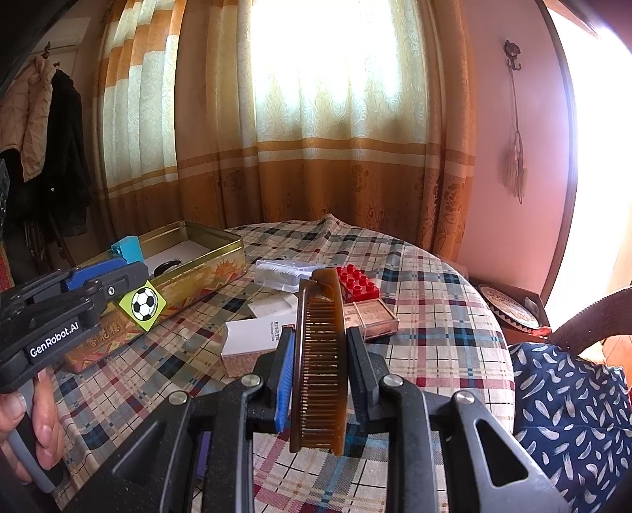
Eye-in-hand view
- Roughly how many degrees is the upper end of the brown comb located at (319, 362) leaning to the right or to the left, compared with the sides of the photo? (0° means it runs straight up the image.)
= 0°.
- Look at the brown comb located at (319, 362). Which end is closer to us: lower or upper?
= Lower.
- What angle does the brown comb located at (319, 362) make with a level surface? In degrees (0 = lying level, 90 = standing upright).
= 15°.
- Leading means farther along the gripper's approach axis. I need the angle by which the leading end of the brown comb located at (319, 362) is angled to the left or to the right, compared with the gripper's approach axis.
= 0°.
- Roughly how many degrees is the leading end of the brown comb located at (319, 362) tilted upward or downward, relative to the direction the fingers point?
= Up by 29°.
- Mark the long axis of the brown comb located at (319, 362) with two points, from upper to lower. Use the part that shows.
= (319, 268) and (318, 455)
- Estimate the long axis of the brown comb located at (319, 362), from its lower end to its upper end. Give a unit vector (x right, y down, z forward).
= [0.01, -0.65, 0.76]
